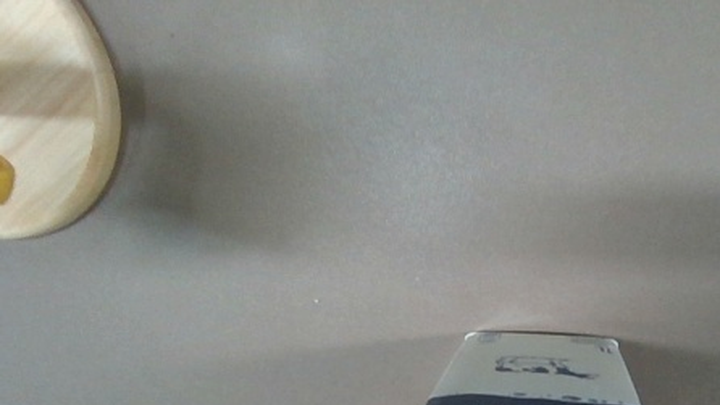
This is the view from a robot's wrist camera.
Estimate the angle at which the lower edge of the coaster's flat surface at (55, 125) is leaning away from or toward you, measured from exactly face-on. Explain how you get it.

Normal (right, down, forward): (-0.20, -0.03, -0.98)
Result: Toward me by 5 deg.

